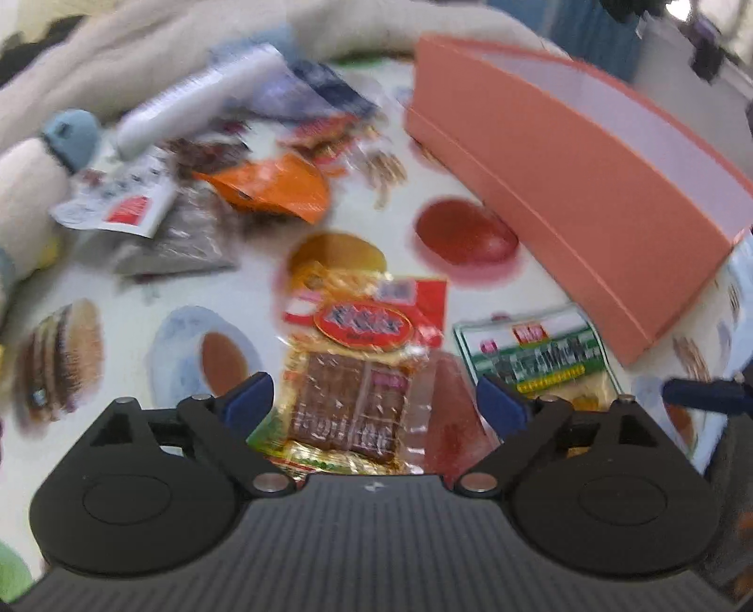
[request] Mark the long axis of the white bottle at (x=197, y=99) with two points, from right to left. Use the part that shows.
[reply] (x=284, y=60) and (x=115, y=148)
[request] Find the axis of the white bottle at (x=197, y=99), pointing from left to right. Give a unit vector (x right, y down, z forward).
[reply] [0.68, -0.63, 0.37]
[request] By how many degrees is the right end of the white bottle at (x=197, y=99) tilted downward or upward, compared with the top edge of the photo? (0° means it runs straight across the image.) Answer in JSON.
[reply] {"direction": "up", "degrees": 28}
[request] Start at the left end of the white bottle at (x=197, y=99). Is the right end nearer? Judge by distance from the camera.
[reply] no
